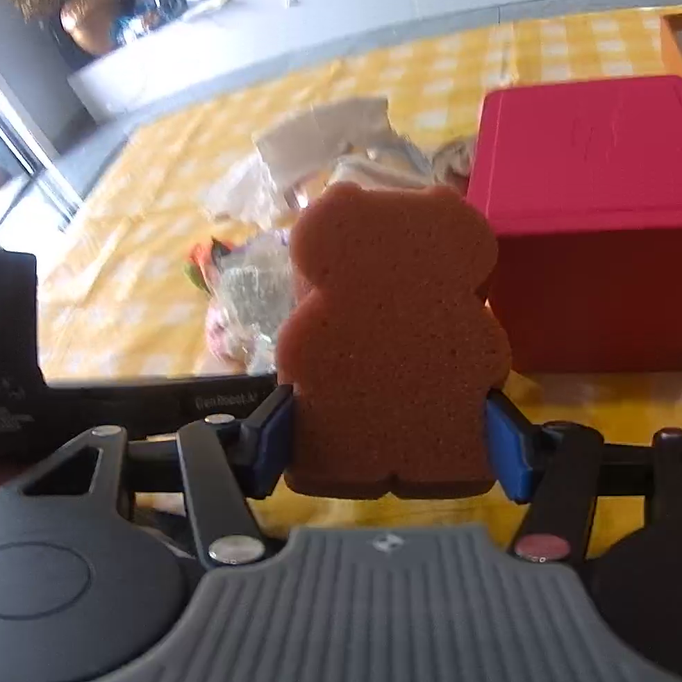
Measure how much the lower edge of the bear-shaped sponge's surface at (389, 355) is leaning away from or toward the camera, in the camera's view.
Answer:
toward by 2 deg
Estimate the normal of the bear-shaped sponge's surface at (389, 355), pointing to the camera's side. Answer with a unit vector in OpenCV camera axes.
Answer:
x=-0.13, y=-0.06, z=-0.99
